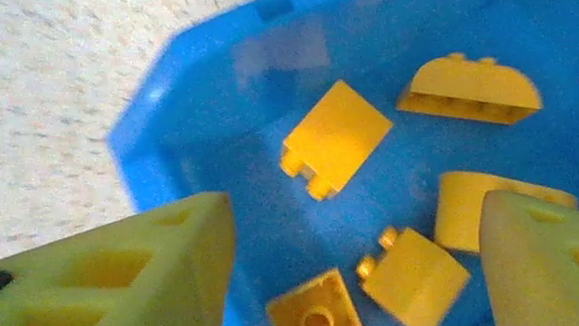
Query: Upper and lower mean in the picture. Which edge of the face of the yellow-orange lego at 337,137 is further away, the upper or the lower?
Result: Upper.
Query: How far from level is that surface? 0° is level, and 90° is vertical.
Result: 2°.
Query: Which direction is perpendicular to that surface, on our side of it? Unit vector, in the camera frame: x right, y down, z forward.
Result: (0.02, -0.15, -0.99)
